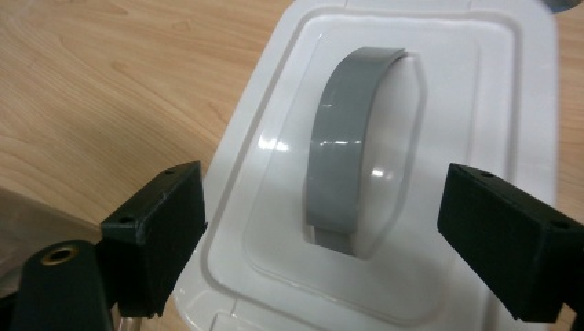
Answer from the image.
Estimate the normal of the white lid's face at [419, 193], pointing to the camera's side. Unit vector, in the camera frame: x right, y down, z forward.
(-0.23, -0.40, -0.89)
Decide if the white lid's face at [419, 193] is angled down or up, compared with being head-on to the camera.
up
